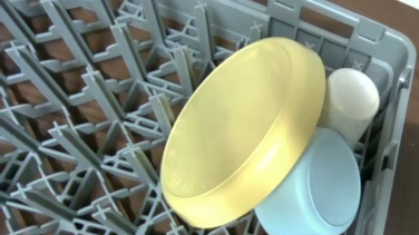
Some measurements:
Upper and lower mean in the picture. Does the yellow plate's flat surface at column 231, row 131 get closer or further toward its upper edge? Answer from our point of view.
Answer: further
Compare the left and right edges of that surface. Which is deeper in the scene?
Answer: the left edge
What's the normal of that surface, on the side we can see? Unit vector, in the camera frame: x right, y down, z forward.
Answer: [-0.75, -0.52, -0.40]
